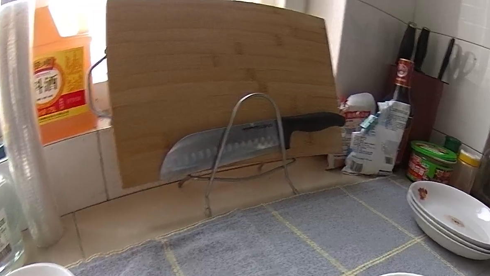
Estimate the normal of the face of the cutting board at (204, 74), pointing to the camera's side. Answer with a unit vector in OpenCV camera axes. (0.51, -0.12, -0.85)
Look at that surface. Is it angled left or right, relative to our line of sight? right
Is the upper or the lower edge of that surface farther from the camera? upper
